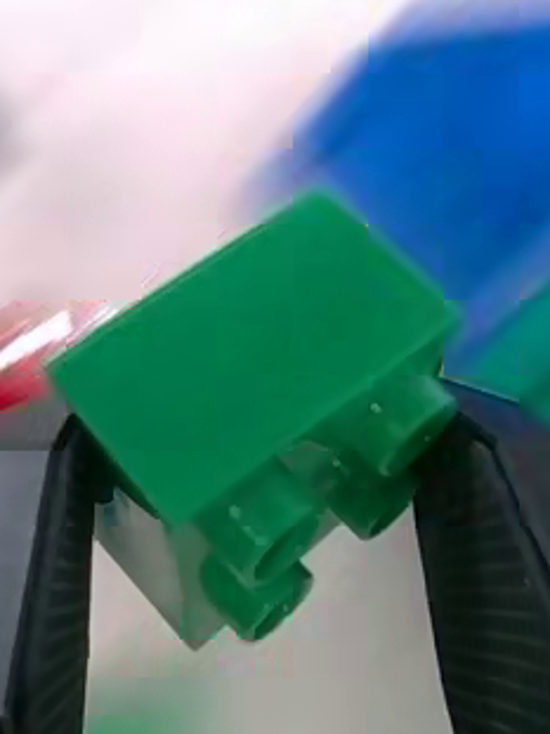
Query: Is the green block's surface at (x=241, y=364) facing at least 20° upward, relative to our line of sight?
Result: yes
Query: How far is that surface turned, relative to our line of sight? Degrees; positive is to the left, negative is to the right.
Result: 2
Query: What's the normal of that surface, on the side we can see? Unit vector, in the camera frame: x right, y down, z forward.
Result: [0.00, -0.52, -0.85]
